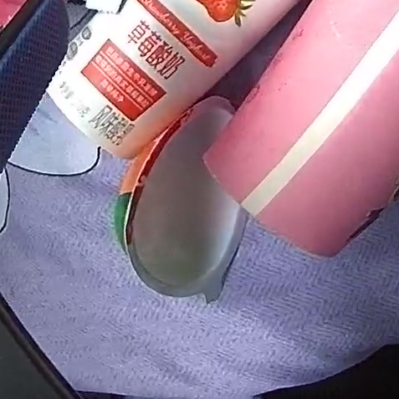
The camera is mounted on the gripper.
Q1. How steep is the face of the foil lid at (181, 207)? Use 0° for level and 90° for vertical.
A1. 58 degrees

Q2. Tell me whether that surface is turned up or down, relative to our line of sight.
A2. Down

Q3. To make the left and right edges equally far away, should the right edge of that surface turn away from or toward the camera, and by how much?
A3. Turn it toward the camera by 48 degrees

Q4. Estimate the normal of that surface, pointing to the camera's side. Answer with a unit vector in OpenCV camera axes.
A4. (0.74, 0.21, -0.63)

